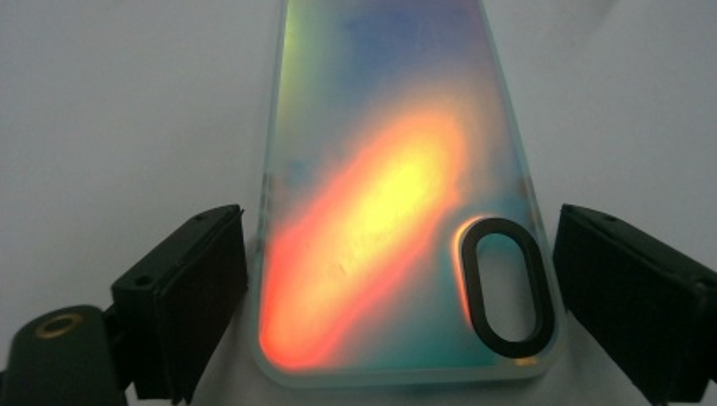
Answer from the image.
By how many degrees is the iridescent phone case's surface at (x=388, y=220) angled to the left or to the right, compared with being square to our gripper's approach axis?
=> to the right by 1 degree
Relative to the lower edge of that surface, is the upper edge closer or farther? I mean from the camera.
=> farther
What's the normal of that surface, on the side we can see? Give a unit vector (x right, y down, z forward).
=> x=0.01, y=-0.41, z=-0.91
